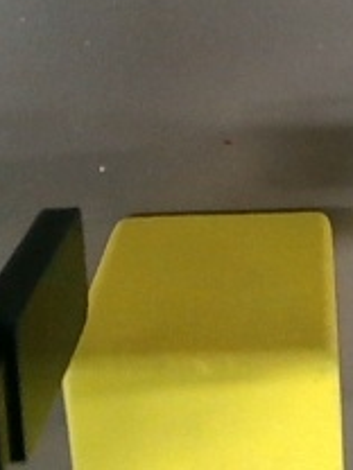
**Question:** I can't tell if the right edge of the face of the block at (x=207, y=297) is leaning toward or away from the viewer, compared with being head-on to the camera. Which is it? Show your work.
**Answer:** Normal (right, down, forward): [-0.11, -0.83, -0.55]
Result: Toward the viewer

